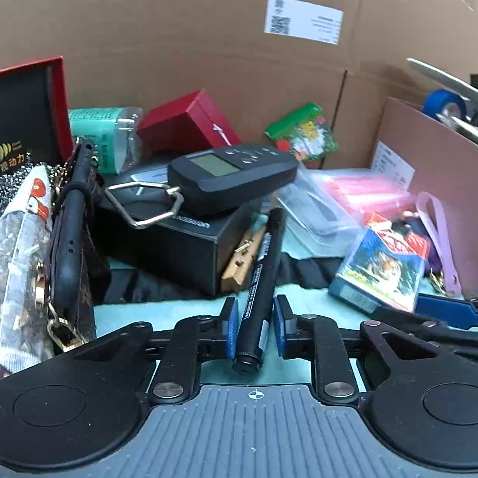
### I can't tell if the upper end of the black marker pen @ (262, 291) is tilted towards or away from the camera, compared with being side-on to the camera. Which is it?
away from the camera

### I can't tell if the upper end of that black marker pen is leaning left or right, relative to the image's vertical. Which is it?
right

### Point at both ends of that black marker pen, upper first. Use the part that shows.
(282, 208) and (240, 374)

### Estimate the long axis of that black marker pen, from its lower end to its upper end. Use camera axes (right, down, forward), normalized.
x=0.22, y=-0.49, z=0.84

